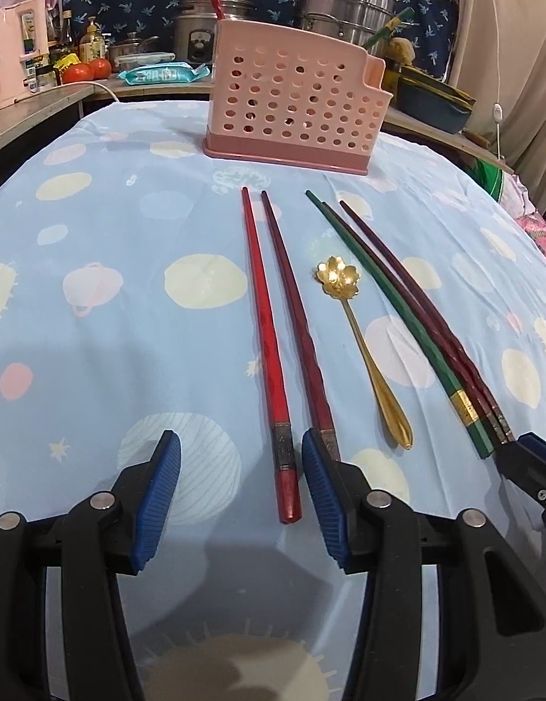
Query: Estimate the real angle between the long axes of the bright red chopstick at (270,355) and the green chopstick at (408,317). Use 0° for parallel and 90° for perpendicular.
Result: 13°
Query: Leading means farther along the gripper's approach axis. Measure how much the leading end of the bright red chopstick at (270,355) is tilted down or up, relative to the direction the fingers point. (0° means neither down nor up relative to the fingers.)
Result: 39° up
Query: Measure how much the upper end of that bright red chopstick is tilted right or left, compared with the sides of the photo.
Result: 8° left
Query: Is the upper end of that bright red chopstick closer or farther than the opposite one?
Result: farther
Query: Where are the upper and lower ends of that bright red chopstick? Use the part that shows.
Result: (243,187) and (291,523)
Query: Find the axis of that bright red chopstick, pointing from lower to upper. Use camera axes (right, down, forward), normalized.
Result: (-0.12, -0.82, 0.57)
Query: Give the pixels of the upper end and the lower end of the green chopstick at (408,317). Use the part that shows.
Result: (305,191) and (488,456)
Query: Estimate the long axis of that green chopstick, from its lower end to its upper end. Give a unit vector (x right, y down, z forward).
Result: (-0.34, -0.79, 0.51)
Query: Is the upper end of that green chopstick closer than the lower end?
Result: no
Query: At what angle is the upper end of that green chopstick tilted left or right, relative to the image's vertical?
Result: 35° left
